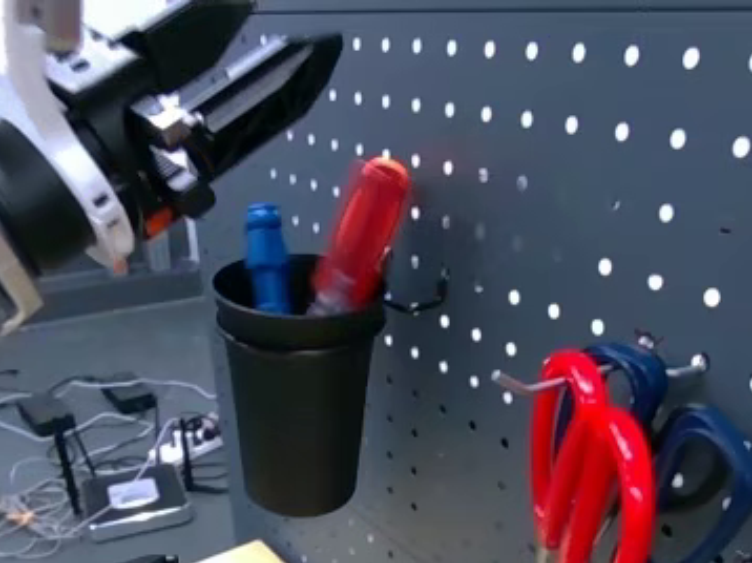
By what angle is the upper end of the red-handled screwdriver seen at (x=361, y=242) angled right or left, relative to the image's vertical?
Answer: right by 21 degrees
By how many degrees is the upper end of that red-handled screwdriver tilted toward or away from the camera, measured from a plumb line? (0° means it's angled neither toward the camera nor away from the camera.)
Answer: toward by 6 degrees
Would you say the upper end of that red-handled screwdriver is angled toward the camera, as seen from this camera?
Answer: yep
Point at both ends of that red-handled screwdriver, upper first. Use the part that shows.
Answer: (x=392, y=159) and (x=331, y=321)
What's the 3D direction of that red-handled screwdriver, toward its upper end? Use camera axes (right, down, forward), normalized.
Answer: x=0.36, y=-0.87, z=-0.33
